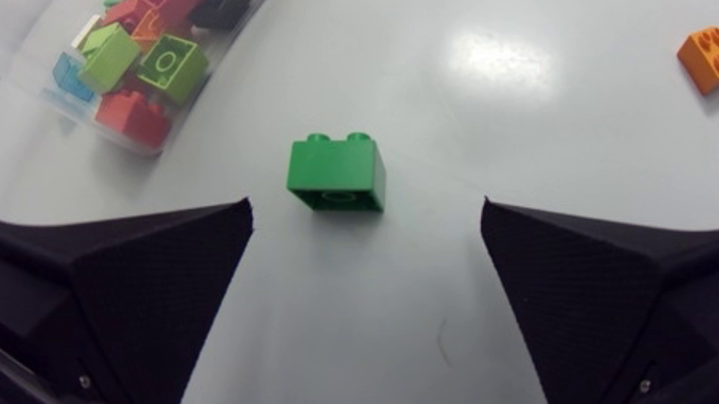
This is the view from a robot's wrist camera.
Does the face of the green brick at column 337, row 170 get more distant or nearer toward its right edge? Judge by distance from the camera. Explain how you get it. Normal (right, down, forward): x=-0.20, y=-0.27, z=-0.94
Result: nearer
